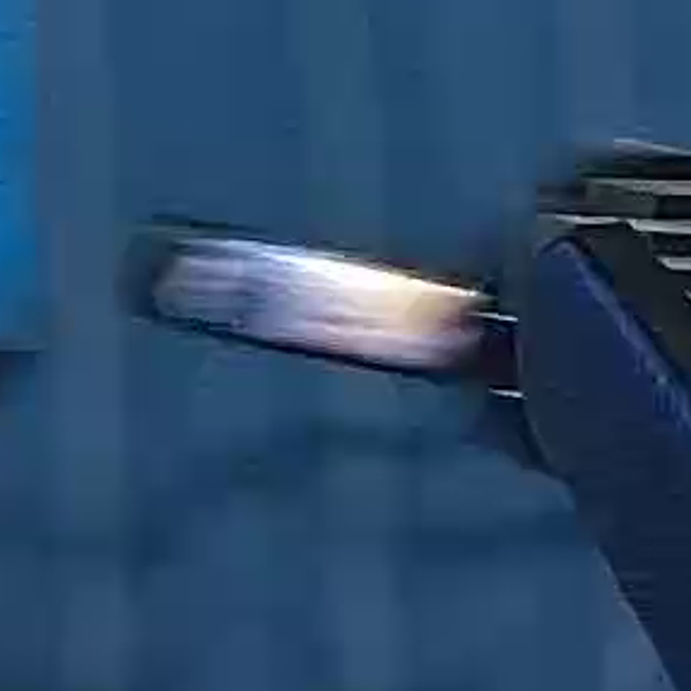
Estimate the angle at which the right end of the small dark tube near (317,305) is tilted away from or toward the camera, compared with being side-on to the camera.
2° away from the camera
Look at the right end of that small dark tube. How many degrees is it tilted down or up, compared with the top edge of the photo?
10° down
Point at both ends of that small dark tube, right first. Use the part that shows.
(481,333) and (153,274)
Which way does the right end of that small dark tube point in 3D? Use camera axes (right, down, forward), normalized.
x=0.98, y=0.20, z=0.06
